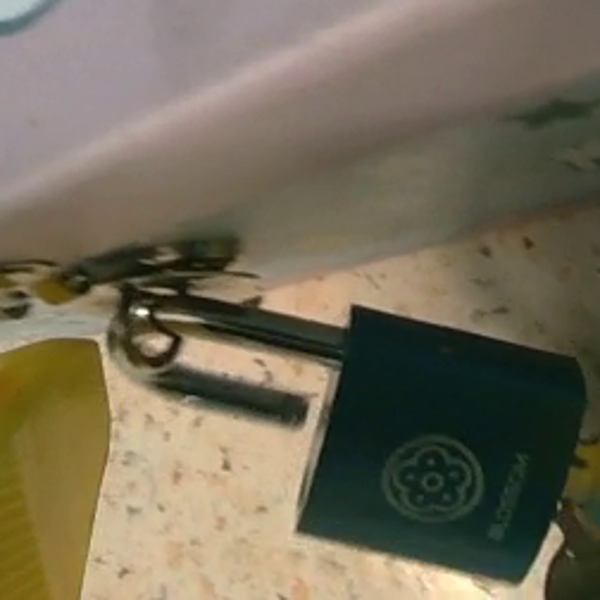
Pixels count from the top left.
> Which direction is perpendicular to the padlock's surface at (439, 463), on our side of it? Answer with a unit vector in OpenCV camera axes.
(-0.09, 0.32, -0.94)
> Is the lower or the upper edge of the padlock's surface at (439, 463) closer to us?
upper
